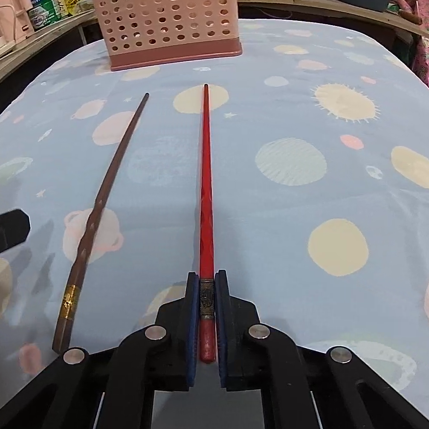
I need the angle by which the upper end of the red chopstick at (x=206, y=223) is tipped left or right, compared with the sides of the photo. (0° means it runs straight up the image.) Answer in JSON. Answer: {"direction": "none", "degrees": 0}
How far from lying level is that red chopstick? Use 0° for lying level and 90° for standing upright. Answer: 3°.
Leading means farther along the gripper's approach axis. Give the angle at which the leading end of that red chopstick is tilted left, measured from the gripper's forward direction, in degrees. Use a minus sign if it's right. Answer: 1
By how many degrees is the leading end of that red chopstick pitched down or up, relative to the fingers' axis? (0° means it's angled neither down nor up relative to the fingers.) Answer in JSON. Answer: {"direction": "up", "degrees": 37}
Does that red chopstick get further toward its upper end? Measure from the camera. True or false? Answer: True.
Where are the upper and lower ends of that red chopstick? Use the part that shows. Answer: (x=205, y=84) and (x=207, y=363)
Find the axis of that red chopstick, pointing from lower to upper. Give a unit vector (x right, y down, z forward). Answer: x=-0.02, y=-0.78, z=0.63
